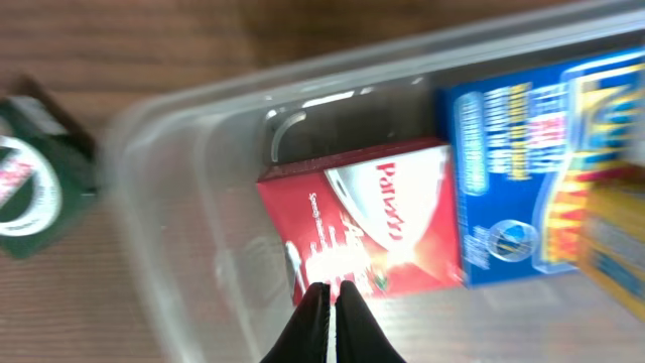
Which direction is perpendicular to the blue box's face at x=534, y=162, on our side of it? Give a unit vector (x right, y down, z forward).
(-0.03, 0.29, -0.96)
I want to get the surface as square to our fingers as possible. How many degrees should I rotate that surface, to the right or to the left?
Turn it 1° right
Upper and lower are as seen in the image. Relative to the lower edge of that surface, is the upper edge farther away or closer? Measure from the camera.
Closer
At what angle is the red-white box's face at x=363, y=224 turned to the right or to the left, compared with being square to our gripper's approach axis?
1° right
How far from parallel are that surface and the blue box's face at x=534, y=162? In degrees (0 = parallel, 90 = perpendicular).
3°
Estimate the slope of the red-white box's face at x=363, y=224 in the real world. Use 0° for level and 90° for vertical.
4°
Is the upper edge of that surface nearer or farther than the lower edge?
Nearer
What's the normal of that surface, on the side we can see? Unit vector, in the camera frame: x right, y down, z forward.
(0.01, 0.27, -0.96)
